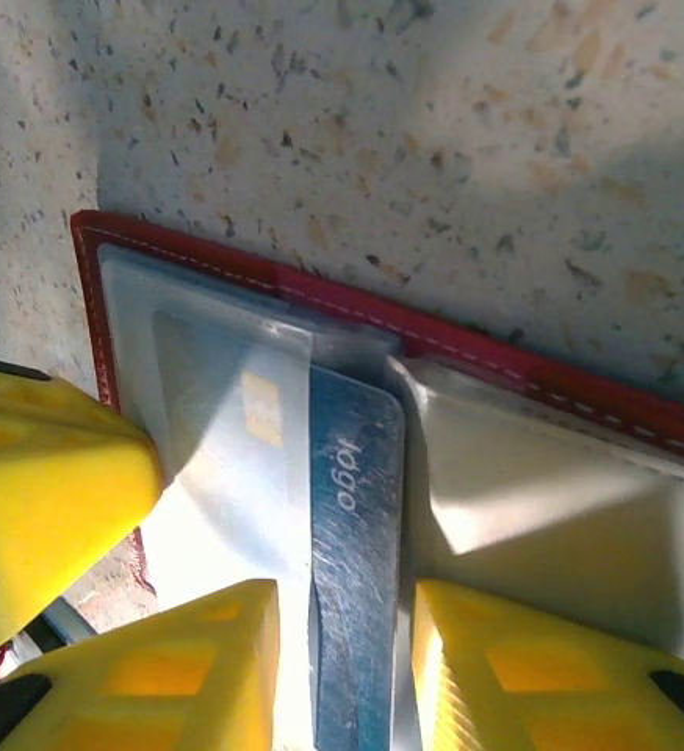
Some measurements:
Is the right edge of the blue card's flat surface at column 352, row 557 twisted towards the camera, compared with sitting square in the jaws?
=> yes
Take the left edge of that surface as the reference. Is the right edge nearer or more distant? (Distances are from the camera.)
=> nearer
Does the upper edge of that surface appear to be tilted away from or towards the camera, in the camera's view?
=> towards
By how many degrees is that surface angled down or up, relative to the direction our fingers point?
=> 1 deg up
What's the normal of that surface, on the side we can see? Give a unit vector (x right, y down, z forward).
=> x=-0.59, y=0.35, z=-0.73
